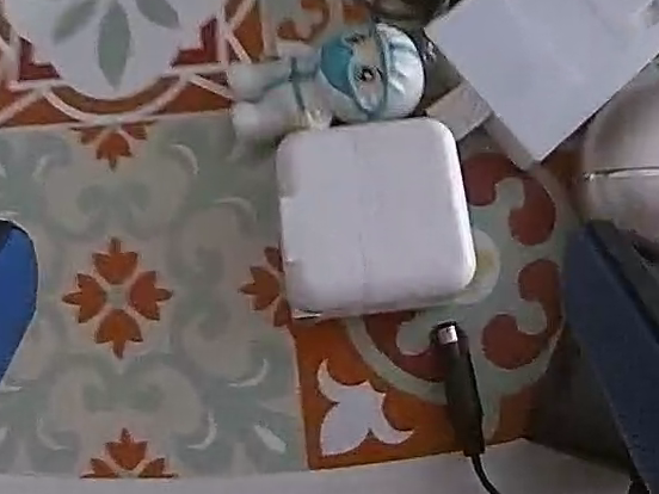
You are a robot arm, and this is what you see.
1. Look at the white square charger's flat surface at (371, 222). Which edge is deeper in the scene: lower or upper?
The upper edge.
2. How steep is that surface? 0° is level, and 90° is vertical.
0 degrees.
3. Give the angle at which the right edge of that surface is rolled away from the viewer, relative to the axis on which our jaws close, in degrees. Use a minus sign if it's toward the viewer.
-2
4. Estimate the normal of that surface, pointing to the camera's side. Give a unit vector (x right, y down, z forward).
(0.02, -0.18, -0.98)
